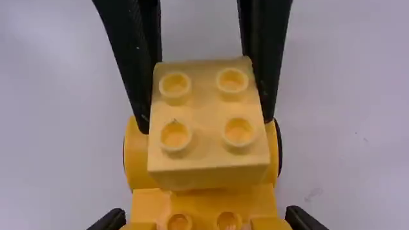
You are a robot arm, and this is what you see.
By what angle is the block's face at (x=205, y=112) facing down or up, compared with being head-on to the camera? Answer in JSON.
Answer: {"direction": "up", "degrees": 31}
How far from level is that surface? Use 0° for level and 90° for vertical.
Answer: 6°
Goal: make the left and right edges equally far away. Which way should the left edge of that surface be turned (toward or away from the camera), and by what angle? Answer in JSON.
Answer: {"turn": "toward", "degrees": 2}
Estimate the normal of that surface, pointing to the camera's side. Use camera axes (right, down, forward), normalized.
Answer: (-0.04, -0.51, -0.86)
